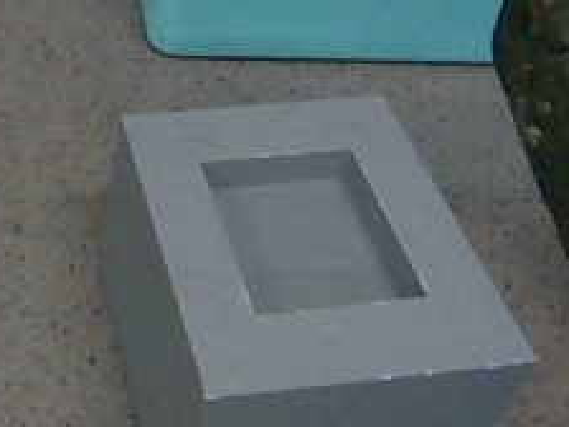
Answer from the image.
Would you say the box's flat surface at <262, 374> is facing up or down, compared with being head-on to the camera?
up
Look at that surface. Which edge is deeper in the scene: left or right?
right
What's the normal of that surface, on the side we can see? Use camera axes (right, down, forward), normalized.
x=0.24, y=-0.58, z=-0.78
